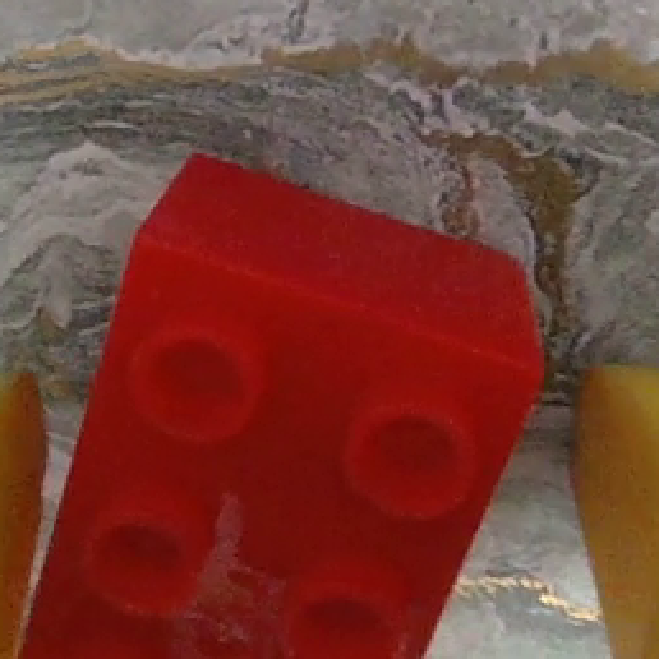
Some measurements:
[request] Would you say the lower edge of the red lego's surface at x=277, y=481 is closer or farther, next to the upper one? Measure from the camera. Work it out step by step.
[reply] Normal (right, down, forward): (-0.04, 0.48, -0.88)
Result: farther
